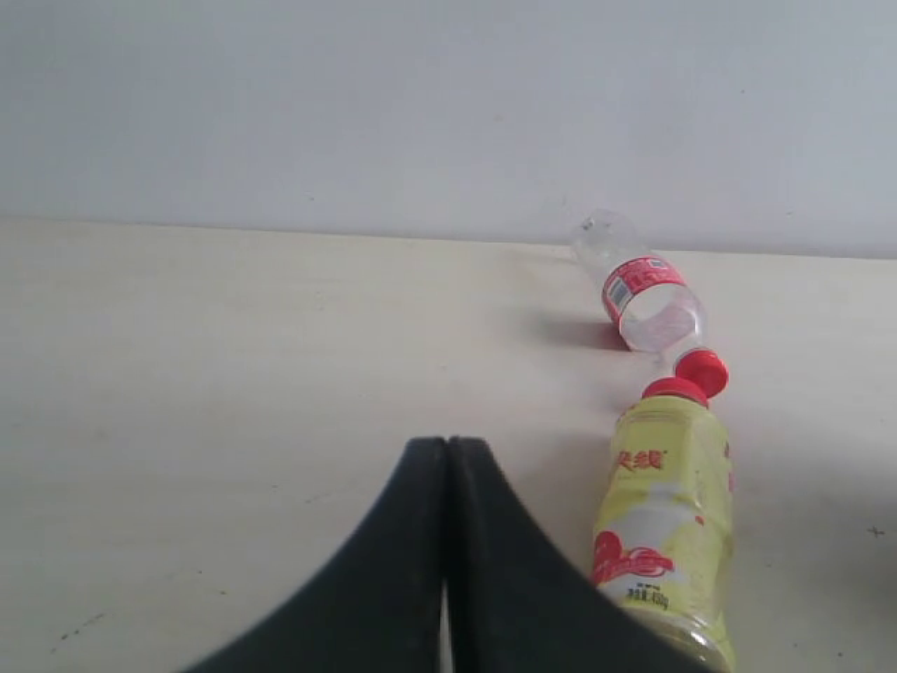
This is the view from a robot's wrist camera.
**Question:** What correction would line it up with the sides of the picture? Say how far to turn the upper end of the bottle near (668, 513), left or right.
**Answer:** Turn it left by 3°

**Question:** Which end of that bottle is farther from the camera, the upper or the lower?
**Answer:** The upper end

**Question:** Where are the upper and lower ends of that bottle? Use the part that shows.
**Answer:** (674, 377) and (661, 663)

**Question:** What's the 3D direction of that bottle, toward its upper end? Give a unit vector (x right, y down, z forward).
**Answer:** [0.30, -0.49, 0.82]

